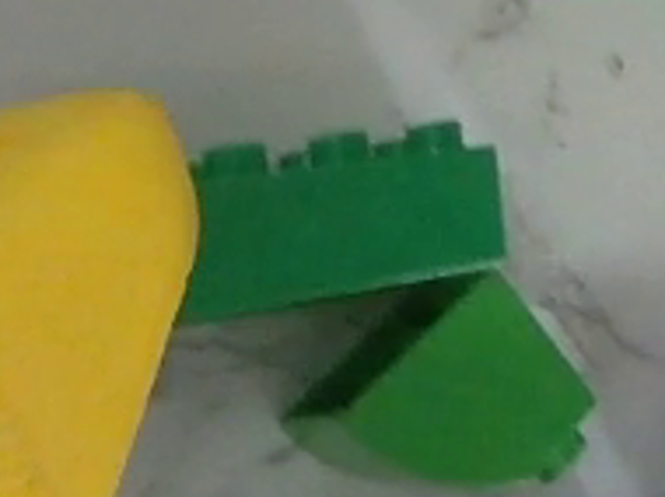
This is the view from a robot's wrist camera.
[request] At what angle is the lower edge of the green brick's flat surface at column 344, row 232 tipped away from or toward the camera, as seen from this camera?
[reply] 6° toward the camera
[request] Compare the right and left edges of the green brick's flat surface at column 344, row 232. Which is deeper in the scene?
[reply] The right edge
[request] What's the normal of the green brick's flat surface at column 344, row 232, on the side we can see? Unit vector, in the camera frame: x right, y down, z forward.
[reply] x=0.29, y=-0.09, z=-0.95
